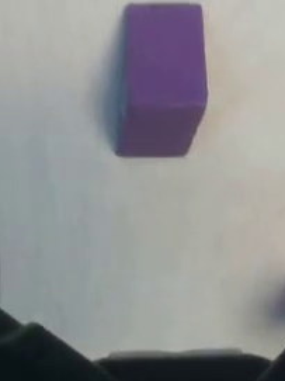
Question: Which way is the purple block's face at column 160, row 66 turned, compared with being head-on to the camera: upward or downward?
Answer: up

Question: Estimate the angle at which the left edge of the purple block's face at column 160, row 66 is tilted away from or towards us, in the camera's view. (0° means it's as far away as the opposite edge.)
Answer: 2 deg towards

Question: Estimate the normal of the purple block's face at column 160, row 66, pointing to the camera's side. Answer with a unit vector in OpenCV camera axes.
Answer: [0.01, -0.35, -0.94]

